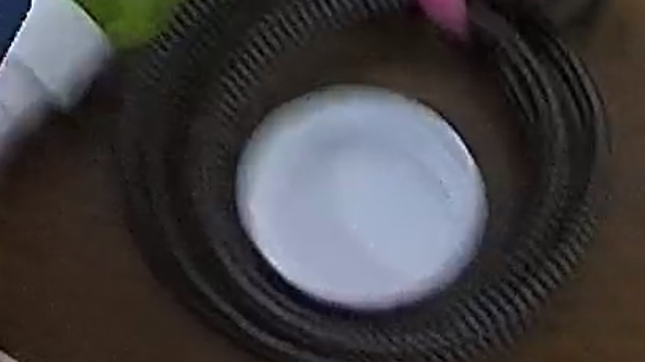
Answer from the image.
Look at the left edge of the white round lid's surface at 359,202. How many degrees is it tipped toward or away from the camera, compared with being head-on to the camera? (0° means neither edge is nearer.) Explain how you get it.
Normal (right, down, forward): [0.10, -0.26, -0.96]
Result: Toward the camera by 8 degrees
